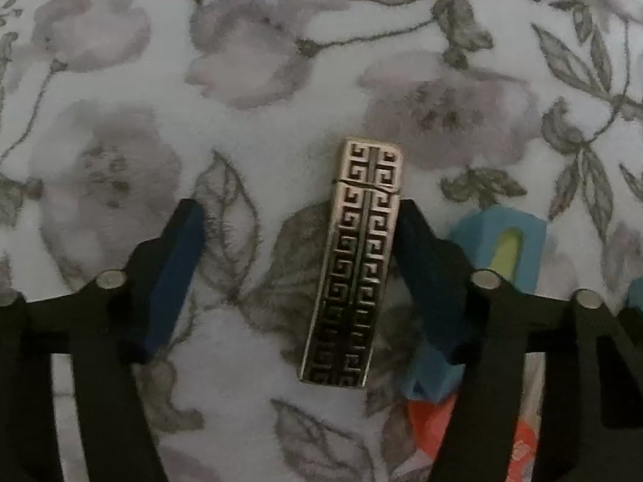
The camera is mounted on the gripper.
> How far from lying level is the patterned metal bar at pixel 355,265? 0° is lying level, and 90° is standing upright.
0 degrees
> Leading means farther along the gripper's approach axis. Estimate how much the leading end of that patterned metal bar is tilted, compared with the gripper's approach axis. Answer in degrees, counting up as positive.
53
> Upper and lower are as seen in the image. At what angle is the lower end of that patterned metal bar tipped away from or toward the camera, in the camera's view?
0 degrees
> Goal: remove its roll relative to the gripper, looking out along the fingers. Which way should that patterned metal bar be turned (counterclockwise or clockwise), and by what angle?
turn it 13 degrees counterclockwise
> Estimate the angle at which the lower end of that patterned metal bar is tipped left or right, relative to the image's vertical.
10 degrees left
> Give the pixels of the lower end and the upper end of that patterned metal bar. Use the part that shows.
331,388 and 373,140
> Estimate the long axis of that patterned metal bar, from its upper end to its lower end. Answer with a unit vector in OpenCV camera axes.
[-0.17, 0.98, -0.05]
